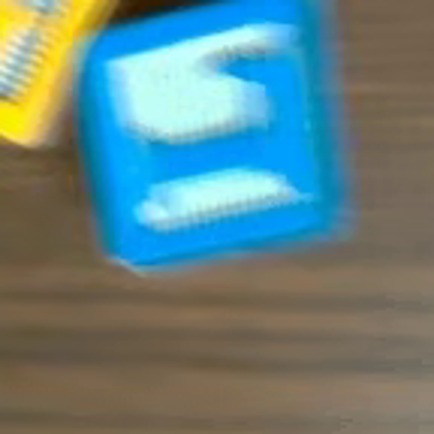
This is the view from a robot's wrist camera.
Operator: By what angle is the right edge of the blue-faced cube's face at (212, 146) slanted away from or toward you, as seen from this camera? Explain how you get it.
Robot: Normal (right, down, forward): x=0.02, y=0.07, z=-1.00
Result: 1 degree away from me
